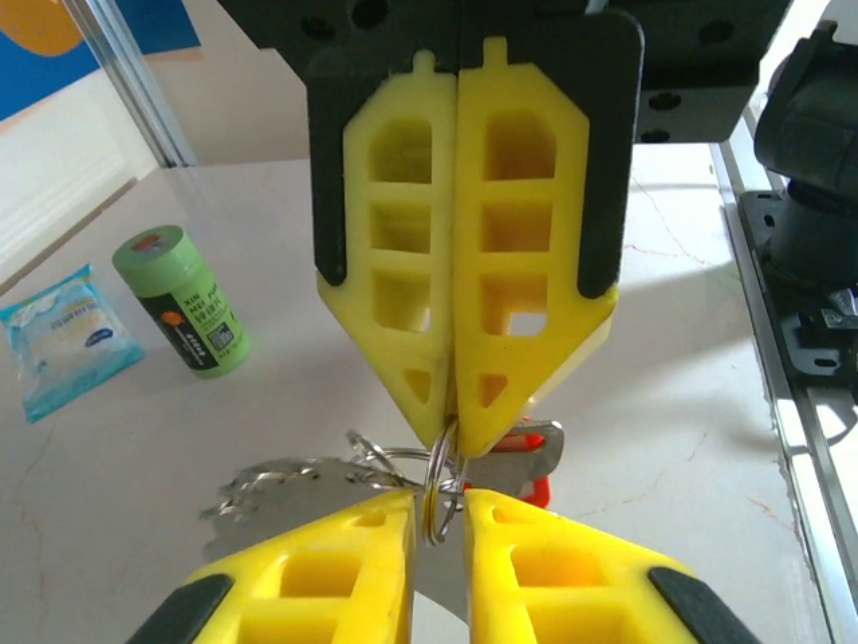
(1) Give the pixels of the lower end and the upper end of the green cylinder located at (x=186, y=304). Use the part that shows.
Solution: (x=228, y=372) and (x=142, y=231)
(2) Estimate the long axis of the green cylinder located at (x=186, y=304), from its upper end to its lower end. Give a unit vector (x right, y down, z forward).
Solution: x=0.19, y=0.75, z=0.63
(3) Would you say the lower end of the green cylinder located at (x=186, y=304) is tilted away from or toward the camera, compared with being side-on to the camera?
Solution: away from the camera
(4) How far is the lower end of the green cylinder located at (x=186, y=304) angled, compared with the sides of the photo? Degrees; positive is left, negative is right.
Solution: -31
